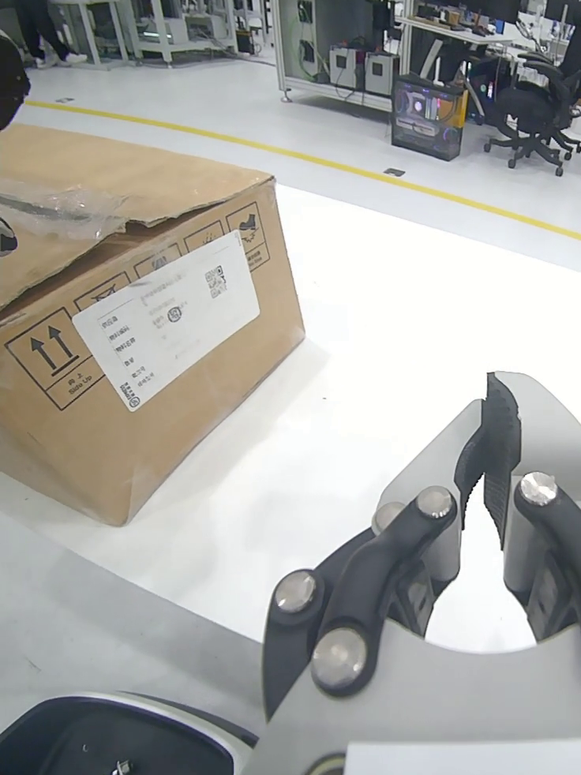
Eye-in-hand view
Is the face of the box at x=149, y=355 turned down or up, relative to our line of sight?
down
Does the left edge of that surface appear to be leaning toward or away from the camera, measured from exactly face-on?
toward
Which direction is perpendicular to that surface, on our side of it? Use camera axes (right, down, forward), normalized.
x=0.81, y=0.30, z=-0.50
